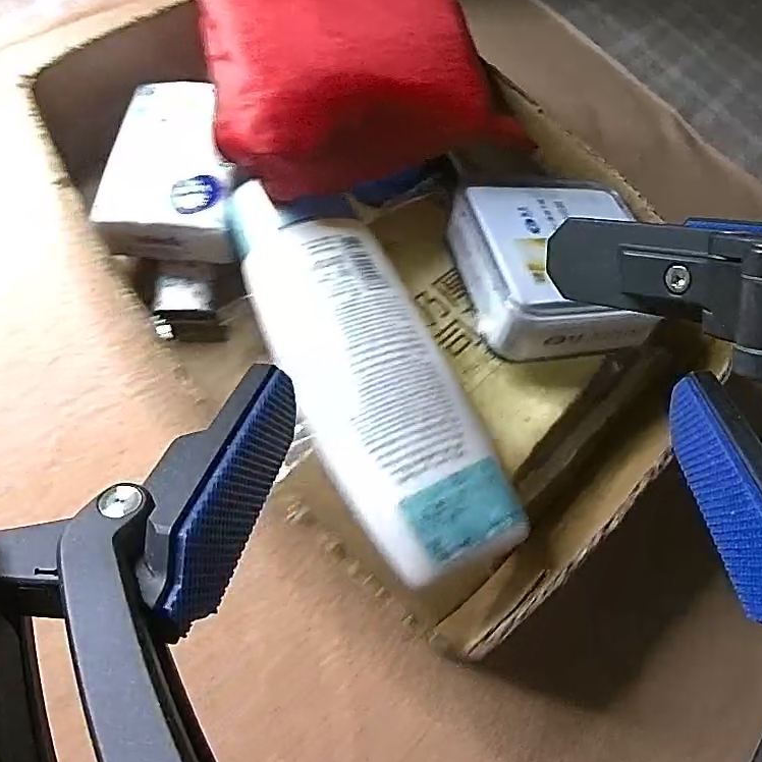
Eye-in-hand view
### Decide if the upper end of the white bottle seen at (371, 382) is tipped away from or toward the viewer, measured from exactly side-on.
away

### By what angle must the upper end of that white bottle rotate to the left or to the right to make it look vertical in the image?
turn it right by 28°

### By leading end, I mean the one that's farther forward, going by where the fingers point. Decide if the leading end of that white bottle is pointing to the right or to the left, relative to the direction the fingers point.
left

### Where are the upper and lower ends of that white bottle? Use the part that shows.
(271, 174) and (487, 581)

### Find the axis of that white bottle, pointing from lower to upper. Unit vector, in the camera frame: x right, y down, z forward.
[-0.44, -0.83, 0.35]

